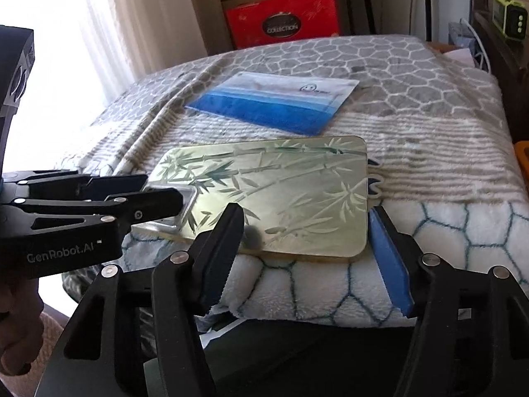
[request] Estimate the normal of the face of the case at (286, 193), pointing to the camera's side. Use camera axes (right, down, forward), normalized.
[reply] [-0.29, -0.56, -0.78]
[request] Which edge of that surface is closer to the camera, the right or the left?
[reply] The right edge.
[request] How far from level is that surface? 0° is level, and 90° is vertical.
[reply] 6°.
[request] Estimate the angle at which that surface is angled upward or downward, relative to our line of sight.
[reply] 36° upward.
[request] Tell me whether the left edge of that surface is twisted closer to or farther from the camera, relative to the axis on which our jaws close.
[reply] Farther from the camera.
